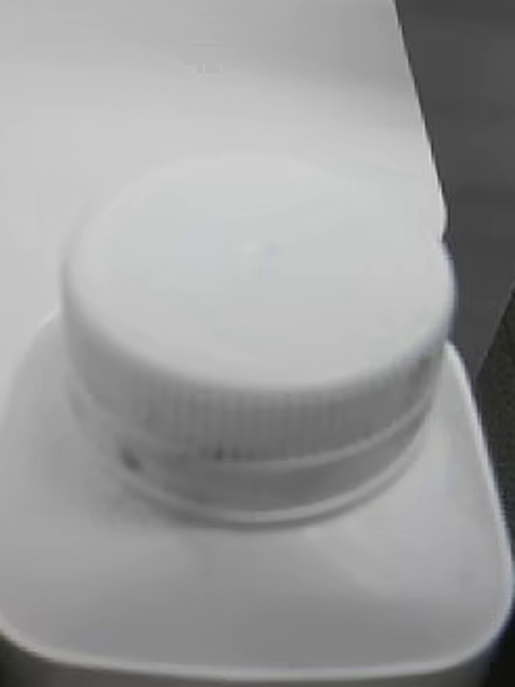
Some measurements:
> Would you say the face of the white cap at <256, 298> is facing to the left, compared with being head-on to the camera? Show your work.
Normal (right, down, forward): [0.13, -0.65, -0.75]
Result: No.
